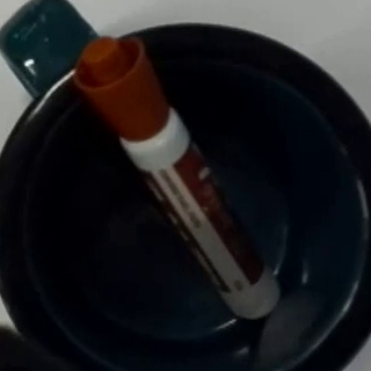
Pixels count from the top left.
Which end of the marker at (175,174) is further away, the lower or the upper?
The lower end.
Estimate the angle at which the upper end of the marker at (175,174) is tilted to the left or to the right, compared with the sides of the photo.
32° to the left.
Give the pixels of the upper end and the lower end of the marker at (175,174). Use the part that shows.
(92,41) and (263,316)
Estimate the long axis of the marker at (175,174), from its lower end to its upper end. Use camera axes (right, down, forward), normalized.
[-0.37, -0.62, -0.69]
